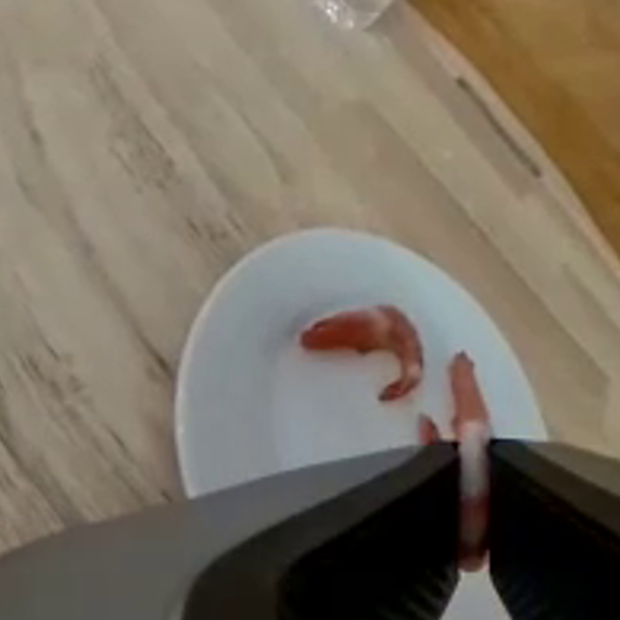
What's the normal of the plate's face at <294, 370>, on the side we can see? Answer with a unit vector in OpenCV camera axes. (0.49, -0.36, -0.79)
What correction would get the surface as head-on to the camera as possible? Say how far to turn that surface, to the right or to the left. turn it 29° to the left
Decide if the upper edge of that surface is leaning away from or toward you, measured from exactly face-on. away from me
